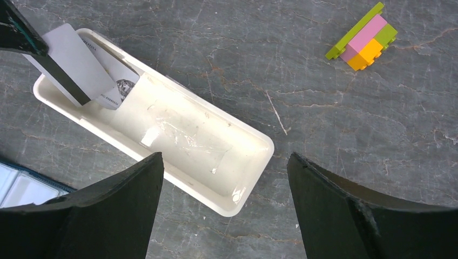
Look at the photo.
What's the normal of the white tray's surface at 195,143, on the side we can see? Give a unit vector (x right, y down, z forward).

x=0.02, y=-0.13, z=-0.99

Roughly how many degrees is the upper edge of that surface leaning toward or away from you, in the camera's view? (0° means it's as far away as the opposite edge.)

4 deg away

